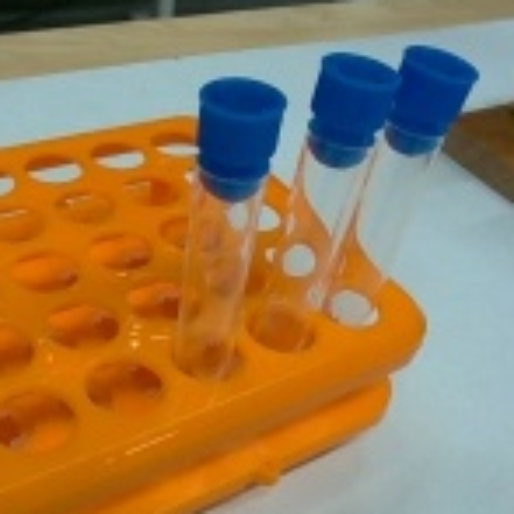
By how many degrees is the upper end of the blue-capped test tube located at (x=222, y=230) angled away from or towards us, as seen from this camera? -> towards by 41 deg
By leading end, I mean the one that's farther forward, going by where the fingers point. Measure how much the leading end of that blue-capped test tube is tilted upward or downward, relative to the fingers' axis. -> down by 65 deg
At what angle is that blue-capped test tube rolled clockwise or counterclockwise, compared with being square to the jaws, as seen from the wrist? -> CW by 6 deg
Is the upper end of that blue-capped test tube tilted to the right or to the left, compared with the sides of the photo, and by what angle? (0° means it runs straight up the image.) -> right by 9 deg
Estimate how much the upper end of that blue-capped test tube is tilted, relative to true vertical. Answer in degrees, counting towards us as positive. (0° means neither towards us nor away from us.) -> 3
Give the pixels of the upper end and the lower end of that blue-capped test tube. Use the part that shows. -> (x=246, y=78) and (x=199, y=378)
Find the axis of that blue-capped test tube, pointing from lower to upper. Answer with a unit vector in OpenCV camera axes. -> x=0.15, y=-0.75, z=-0.65
